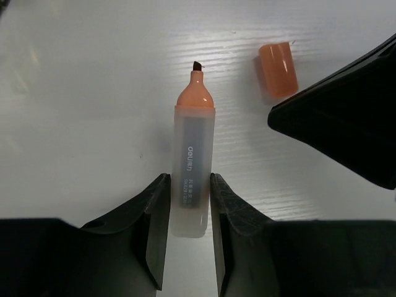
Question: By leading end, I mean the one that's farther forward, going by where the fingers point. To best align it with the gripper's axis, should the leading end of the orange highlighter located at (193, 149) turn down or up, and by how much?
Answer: Turn it 43° down

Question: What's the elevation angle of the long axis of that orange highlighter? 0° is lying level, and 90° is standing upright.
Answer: 1°

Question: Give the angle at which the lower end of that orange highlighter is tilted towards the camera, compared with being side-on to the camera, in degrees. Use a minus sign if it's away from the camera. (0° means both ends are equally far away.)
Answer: -4

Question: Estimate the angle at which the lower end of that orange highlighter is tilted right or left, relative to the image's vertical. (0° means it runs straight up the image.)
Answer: 3° left

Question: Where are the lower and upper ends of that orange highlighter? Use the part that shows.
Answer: (188, 237) and (197, 62)

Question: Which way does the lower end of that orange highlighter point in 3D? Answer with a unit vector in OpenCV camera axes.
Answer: [-0.05, 1.00, 0.05]

